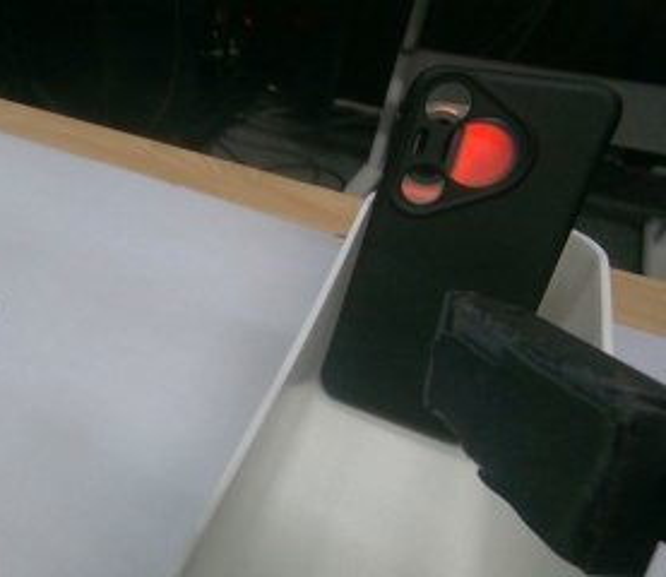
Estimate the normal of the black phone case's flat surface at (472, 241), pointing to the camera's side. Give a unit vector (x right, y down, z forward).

[-0.10, 0.19, -0.98]

